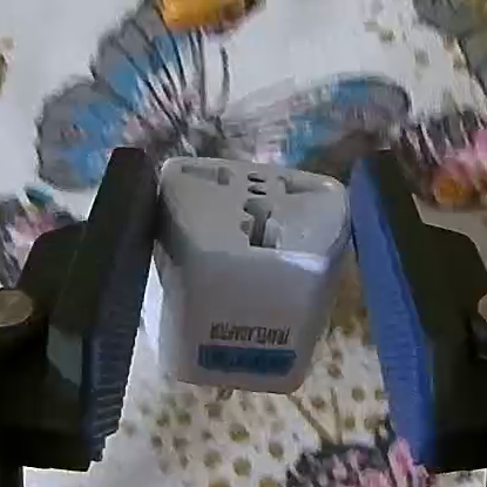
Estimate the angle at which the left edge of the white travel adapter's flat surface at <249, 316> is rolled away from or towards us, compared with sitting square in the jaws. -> Away from us by 3 degrees
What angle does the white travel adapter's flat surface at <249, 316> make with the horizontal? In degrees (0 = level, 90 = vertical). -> 61 degrees
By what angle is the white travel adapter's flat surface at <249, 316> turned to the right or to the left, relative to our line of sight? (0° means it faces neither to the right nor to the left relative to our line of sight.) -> To the left by 4 degrees
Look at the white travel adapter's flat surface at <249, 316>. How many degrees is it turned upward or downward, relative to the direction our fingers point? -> Downward by 6 degrees
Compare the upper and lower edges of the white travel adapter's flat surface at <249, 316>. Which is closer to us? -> The upper edge
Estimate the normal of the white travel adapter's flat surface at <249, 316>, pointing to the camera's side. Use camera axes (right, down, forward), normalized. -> x=-0.05, y=0.65, z=-0.76
